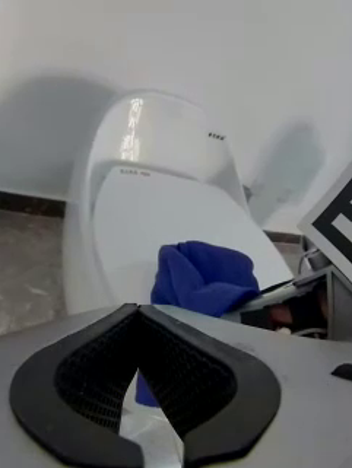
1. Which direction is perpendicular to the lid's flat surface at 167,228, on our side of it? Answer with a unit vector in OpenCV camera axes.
[0.45, -0.63, -0.63]
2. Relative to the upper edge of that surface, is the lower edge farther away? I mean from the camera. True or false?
False
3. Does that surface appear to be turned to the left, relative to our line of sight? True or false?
False
